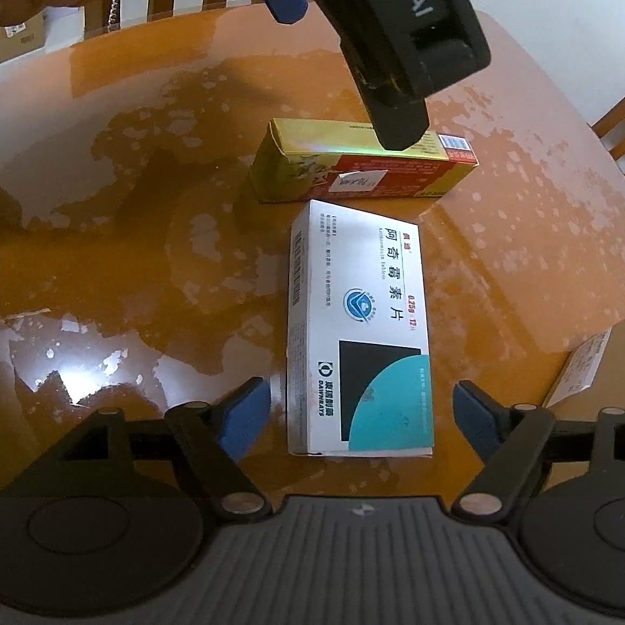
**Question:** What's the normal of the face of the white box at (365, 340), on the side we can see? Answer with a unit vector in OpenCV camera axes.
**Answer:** (0.33, -0.30, -0.89)

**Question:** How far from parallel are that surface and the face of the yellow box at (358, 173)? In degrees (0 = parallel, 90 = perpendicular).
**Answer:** 85 deg

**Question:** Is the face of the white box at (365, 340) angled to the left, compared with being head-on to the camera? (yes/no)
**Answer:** No

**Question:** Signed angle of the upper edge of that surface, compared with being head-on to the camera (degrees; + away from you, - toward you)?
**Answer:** 16

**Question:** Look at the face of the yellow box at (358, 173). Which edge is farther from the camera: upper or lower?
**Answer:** The lower edge

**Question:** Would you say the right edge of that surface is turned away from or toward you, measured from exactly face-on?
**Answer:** Away from me

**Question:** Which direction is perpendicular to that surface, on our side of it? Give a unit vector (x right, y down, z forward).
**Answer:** (0.32, 0.90, -0.28)

